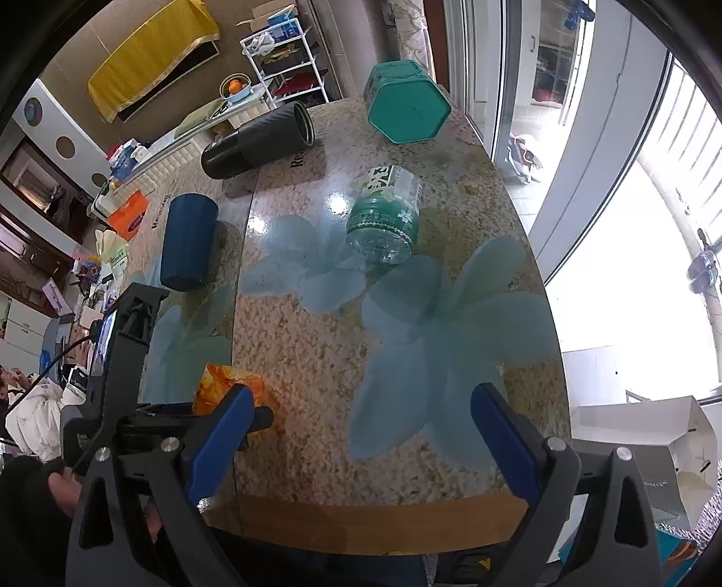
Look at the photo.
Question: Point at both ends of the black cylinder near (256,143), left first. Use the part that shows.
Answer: (204,171) and (311,121)

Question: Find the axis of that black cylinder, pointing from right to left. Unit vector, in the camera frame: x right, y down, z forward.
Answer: [-0.95, 0.15, 0.26]

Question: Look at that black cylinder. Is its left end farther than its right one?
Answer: yes

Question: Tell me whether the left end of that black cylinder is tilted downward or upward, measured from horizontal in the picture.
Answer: downward

